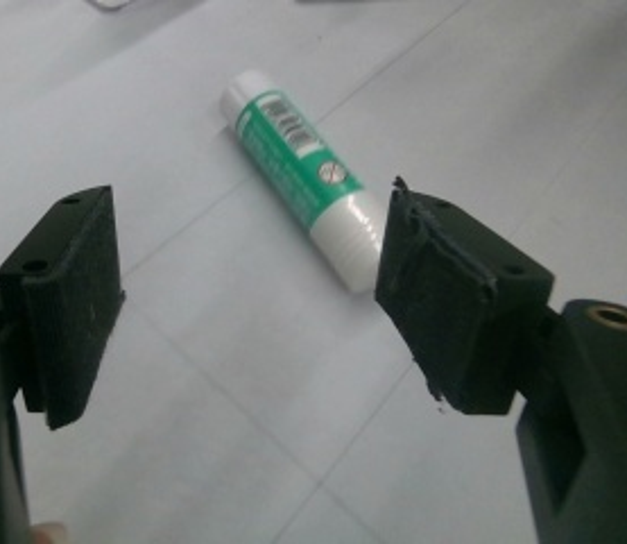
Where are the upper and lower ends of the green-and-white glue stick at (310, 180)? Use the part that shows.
(233, 80) and (385, 280)
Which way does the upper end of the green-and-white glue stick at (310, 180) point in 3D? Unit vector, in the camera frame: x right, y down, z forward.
[-0.53, -0.79, 0.32]
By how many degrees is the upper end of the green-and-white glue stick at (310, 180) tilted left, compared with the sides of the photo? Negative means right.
37
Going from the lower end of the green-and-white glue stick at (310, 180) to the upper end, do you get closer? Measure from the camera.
Nope
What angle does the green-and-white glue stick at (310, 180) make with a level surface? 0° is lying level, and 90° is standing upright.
2°
